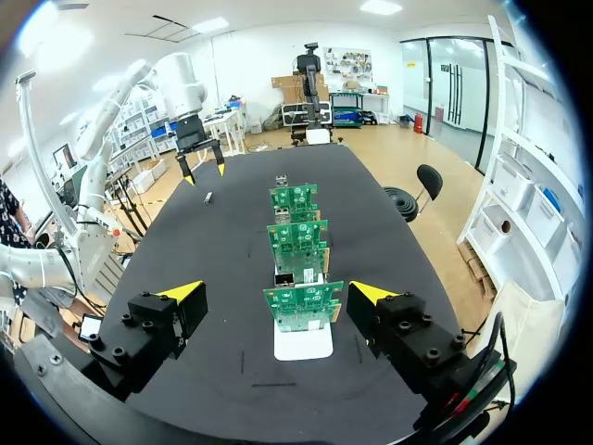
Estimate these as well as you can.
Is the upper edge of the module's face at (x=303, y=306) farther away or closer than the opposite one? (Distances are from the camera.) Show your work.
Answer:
Normal (right, down, forward): (0.06, 0.64, -0.77)
Result: Closer
